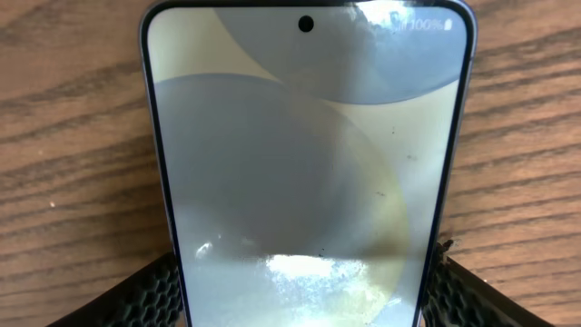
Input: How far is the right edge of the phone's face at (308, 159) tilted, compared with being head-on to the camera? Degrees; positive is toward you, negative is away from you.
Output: -3
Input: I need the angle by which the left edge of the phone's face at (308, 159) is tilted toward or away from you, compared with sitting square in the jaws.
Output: 0 deg
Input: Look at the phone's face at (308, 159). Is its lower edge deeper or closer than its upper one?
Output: deeper
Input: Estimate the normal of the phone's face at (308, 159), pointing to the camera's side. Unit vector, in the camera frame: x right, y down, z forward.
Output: (0.00, 0.37, -0.93)
